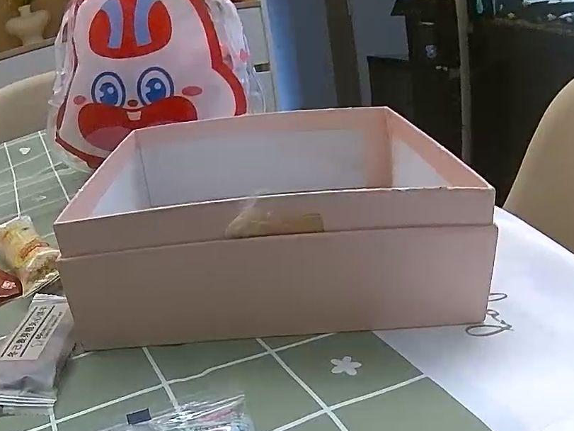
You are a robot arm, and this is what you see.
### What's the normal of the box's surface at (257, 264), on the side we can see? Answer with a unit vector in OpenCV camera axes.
x=0.06, y=0.29, z=-0.95

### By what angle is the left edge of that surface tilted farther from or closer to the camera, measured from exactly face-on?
closer to the camera by 1 deg

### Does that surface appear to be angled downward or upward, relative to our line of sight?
downward

